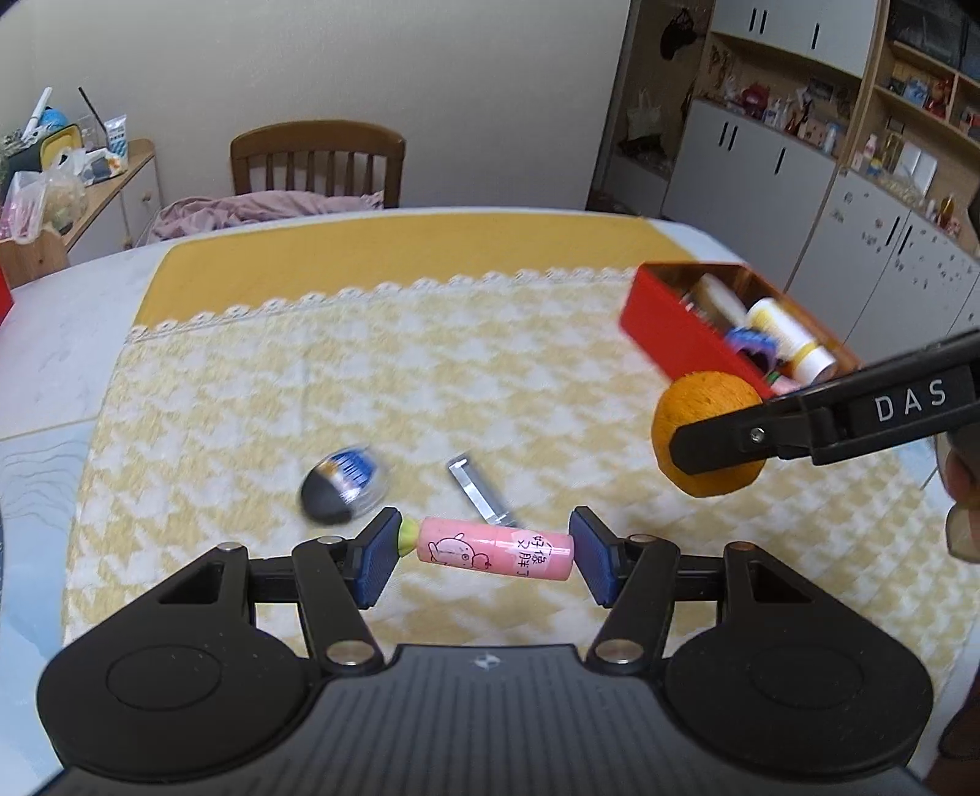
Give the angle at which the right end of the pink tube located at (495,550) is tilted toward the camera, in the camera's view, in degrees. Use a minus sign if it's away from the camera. 3
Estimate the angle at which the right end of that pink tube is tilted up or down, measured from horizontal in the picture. 9 degrees down
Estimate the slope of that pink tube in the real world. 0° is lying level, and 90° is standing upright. 7 degrees
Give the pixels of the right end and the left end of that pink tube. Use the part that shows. (573,561) and (418,536)
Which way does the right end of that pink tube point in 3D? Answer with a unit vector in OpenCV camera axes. (0.98, 0.14, -0.11)
